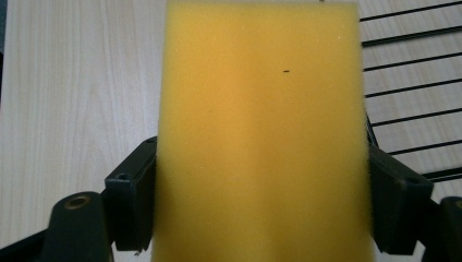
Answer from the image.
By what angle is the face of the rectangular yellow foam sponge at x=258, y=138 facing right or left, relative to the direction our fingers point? 0°
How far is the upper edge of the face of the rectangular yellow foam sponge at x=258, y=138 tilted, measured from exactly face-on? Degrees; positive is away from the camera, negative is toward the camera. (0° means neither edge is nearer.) 5
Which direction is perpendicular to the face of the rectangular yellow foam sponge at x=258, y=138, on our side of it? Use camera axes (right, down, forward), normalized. [0.00, -0.12, -0.99]
